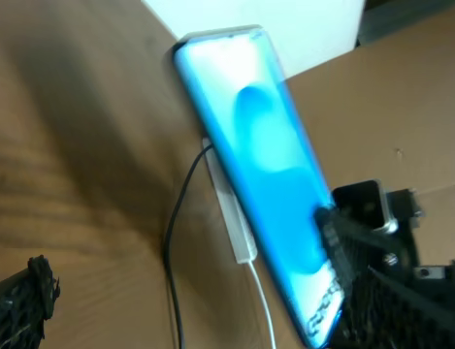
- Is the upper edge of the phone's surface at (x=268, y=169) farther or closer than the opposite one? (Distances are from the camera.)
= farther
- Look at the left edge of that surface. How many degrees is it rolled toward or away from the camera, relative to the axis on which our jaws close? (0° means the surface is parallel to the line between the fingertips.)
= 44 degrees toward the camera
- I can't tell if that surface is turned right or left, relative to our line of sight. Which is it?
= right
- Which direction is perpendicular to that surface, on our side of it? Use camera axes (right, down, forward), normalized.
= (0.74, -0.18, -0.65)
